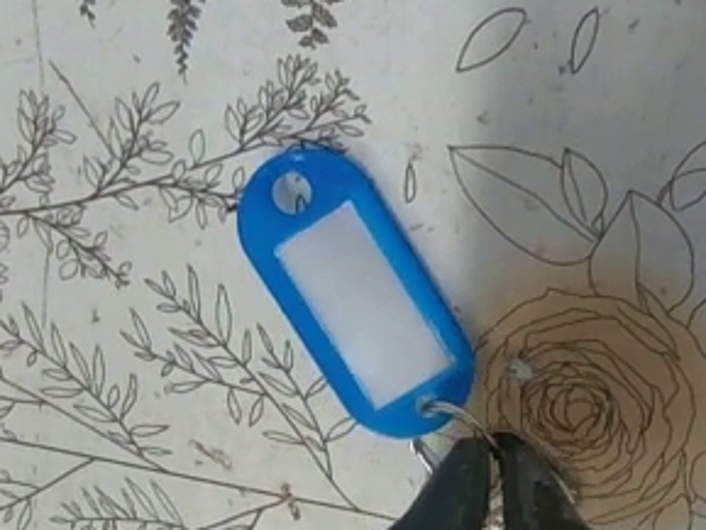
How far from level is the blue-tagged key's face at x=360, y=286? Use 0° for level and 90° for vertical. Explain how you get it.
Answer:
Normal (right, down, forward): (-0.39, 0.23, -0.89)
Up: (-0.41, 0.23, -0.88)
Result: 1°
